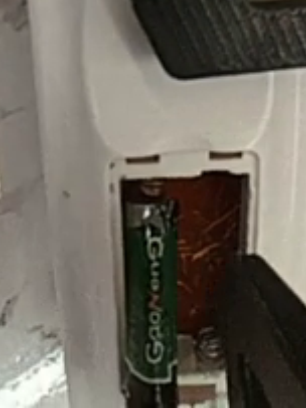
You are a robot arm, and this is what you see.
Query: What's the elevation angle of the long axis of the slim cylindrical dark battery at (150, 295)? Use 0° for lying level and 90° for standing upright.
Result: 7°.
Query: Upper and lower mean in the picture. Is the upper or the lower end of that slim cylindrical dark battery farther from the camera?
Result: Lower.
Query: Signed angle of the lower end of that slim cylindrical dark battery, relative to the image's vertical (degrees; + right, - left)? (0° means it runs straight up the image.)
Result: 2
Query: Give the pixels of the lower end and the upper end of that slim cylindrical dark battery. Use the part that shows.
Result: (152, 407) and (146, 183)
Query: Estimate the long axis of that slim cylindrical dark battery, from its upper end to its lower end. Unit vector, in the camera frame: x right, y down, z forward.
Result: [0.04, 0.95, 0.29]
